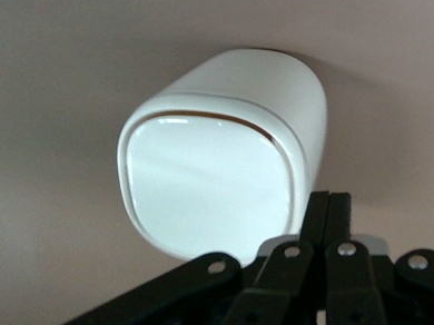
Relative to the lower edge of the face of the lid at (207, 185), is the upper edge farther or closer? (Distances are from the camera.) Closer.
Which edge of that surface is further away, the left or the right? Left.
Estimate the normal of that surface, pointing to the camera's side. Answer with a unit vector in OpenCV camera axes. (-0.35, 0.53, -0.77)
